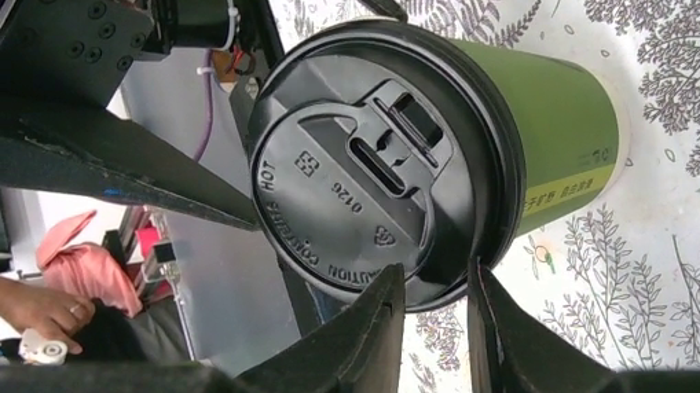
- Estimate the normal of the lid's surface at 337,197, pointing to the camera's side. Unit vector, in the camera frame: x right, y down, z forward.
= [-0.56, 0.28, -0.78]
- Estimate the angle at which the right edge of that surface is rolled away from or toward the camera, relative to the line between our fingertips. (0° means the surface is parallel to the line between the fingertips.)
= 24° toward
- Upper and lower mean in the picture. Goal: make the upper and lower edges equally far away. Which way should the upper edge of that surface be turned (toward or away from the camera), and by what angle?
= turn it 20° away from the camera
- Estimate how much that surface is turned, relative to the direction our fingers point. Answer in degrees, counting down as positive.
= -31
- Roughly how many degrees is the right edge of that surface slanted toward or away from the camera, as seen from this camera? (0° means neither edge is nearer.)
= 37° toward
